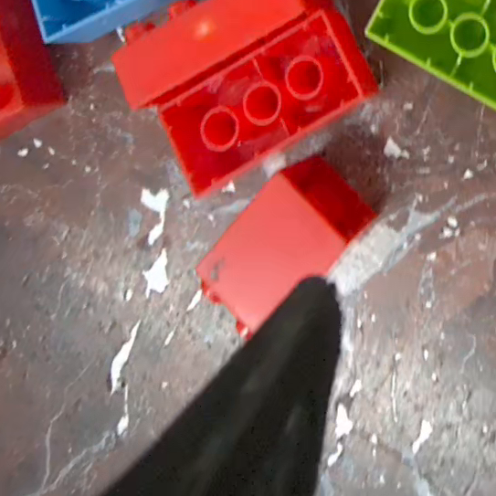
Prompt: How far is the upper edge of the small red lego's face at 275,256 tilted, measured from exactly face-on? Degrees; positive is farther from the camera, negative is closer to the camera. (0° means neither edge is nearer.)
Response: -15

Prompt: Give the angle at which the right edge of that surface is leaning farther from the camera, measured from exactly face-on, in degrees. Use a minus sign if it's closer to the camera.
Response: -24

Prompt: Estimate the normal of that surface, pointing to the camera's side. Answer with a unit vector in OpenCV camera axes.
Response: (-0.43, 0.22, -0.87)

